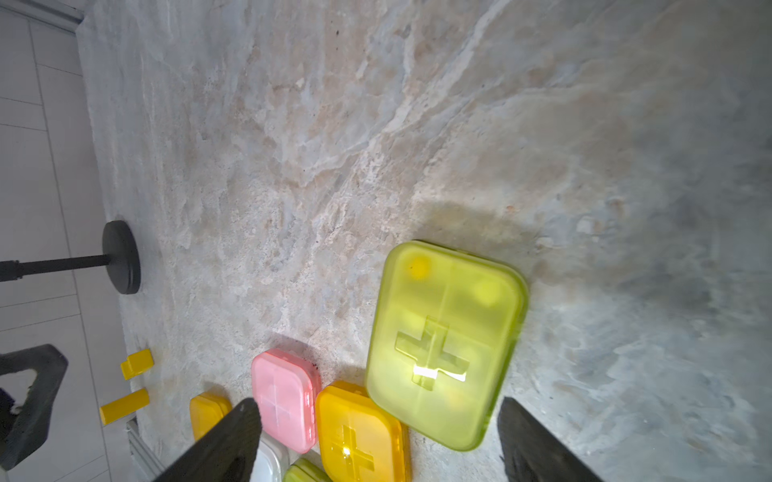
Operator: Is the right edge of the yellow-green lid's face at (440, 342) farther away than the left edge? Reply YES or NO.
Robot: NO
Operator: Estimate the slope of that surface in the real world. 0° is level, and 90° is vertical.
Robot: 3 degrees
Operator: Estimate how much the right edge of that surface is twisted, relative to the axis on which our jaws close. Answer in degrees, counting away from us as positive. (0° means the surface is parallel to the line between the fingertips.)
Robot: -33
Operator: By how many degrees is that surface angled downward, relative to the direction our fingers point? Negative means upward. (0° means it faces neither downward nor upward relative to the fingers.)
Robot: -20
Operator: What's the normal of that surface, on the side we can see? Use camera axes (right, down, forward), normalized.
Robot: (-0.51, 0.05, -0.86)
